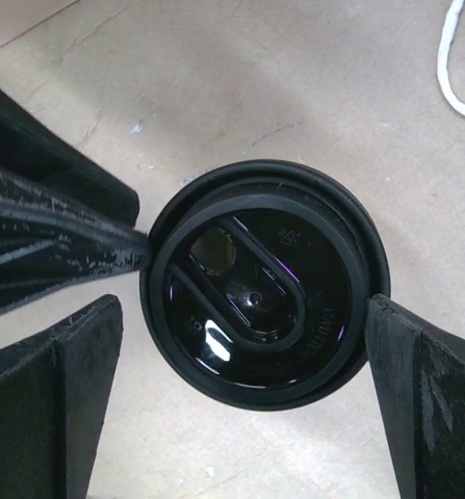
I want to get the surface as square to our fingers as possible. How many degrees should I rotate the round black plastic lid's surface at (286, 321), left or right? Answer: Turn it right by 9 deg.
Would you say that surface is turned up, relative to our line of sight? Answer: No.
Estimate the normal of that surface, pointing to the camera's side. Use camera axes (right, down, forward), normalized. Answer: [-0.15, 0.21, -0.97]
